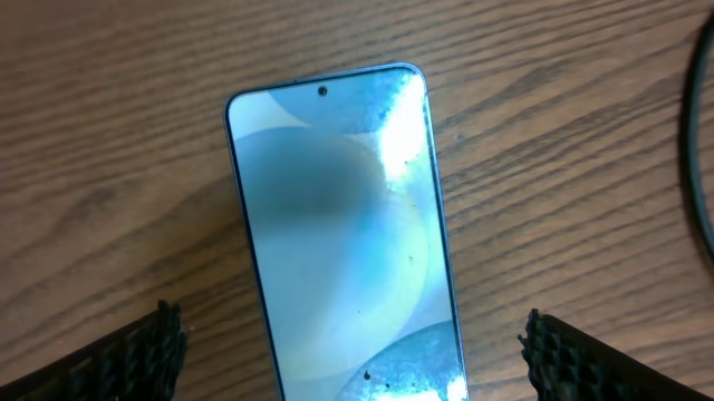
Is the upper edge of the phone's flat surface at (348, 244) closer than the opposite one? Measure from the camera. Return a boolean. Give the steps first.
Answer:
Normal (right, down, forward): [0.04, 0.10, -0.99]
Result: true
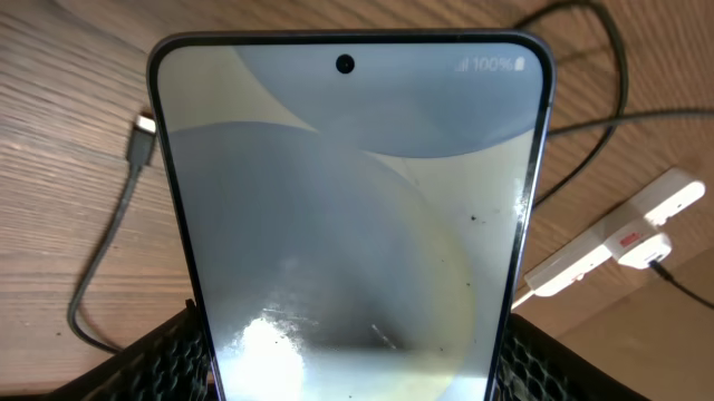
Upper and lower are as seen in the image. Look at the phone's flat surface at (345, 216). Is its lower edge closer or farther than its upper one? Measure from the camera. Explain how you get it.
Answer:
Normal (right, down, forward): [-0.03, 0.37, -0.93]
Result: farther
